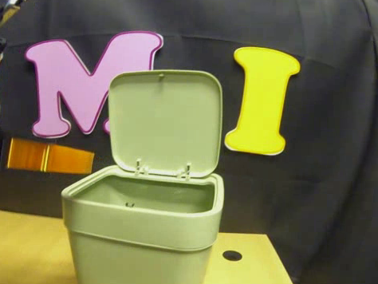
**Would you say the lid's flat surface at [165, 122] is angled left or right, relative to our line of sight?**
Left.

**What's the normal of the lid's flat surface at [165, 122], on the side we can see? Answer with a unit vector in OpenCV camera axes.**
(-0.15, 0.16, -0.98)

